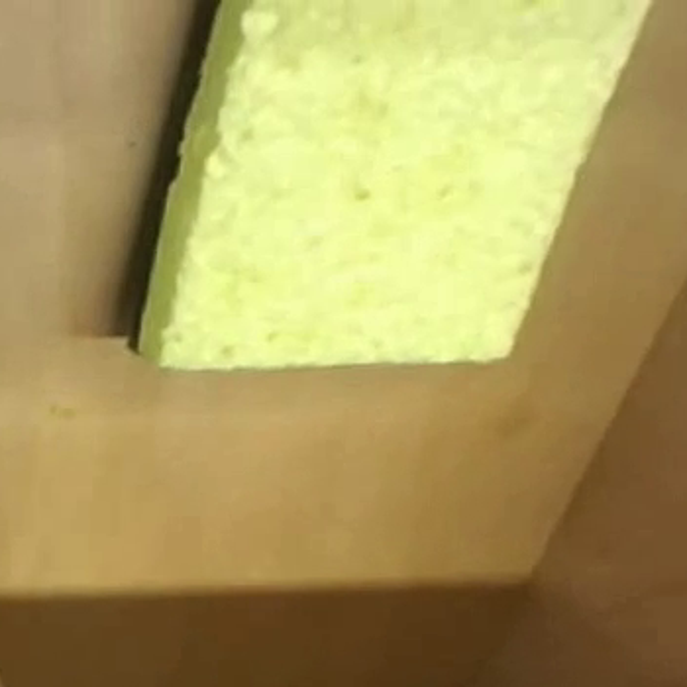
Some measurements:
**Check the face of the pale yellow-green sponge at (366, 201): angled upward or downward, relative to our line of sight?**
Down.

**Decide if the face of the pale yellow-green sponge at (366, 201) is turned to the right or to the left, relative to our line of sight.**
Right.

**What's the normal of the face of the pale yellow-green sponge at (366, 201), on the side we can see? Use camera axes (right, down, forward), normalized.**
(0.40, 0.41, -0.82)

